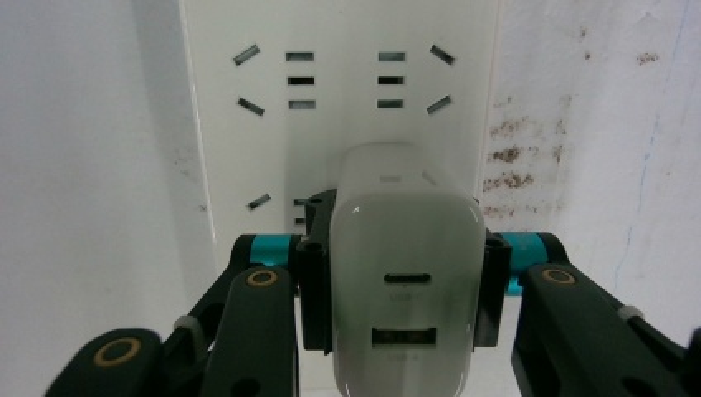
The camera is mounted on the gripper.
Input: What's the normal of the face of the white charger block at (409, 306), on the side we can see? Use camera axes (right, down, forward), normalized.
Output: x=0.04, y=0.29, z=-0.96
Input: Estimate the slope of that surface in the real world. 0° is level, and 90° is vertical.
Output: 2°.
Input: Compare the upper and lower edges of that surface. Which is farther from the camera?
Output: The lower edge.
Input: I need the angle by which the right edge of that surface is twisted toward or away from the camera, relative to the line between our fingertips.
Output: Away from the camera by 2°.
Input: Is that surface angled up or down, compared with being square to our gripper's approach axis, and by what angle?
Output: Up by 1°.
